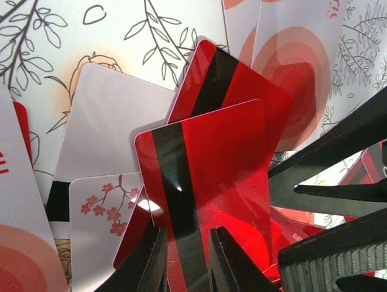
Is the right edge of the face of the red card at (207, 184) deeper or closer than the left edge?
deeper
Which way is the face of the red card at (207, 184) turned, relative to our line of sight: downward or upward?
downward
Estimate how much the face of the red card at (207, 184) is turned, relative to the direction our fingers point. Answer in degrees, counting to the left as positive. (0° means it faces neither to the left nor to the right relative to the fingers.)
-29
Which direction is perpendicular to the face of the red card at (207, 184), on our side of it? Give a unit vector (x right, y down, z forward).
[0.50, 0.22, -0.84]
